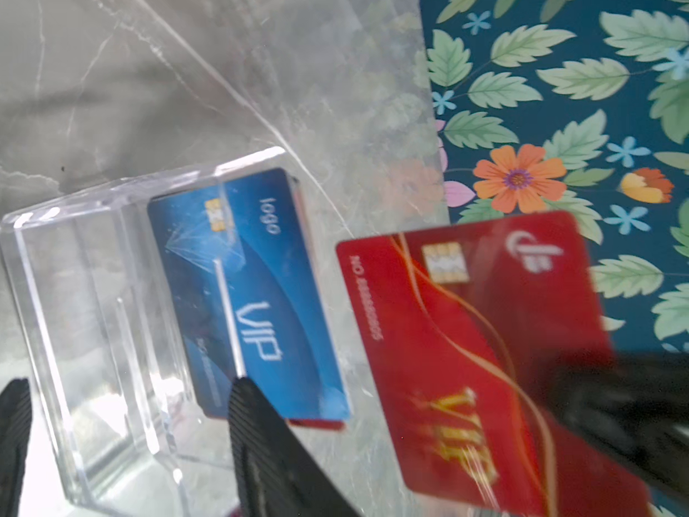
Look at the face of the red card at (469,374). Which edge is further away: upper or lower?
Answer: Lower.
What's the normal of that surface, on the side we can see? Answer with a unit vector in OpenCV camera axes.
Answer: [-0.14, 0.38, -0.92]
